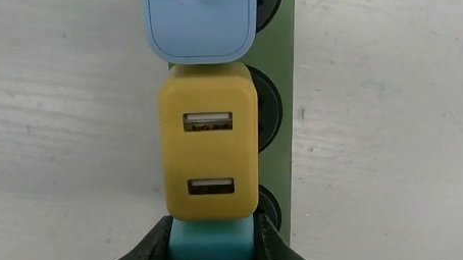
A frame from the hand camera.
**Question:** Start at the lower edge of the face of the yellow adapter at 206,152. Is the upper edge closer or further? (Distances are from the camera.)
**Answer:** closer

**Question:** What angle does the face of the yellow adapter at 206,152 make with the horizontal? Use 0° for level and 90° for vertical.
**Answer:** 10 deg

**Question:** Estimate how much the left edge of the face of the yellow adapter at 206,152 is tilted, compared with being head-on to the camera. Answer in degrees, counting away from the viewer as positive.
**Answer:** 4

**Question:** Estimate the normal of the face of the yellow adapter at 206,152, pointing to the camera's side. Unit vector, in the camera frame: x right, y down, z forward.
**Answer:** [-0.01, 0.26, -0.96]

